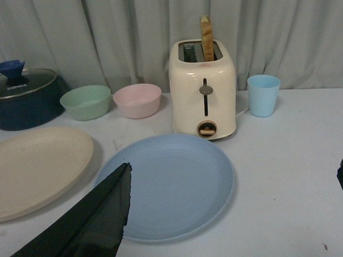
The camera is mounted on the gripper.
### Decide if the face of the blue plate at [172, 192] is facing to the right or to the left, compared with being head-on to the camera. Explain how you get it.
Normal (right, down, forward): x=-0.11, y=-0.81, z=-0.57
Result: Left

